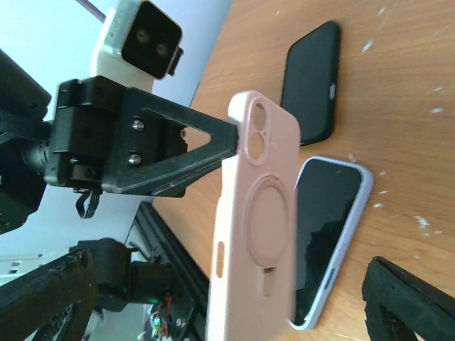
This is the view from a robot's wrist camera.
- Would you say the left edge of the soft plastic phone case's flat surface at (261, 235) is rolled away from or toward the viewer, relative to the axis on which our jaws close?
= Toward.
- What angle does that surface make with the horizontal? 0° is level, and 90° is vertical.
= 81 degrees.
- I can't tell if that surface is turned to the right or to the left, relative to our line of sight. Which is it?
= Right.
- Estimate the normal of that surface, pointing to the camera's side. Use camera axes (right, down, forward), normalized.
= x=0.68, y=0.01, z=-0.73
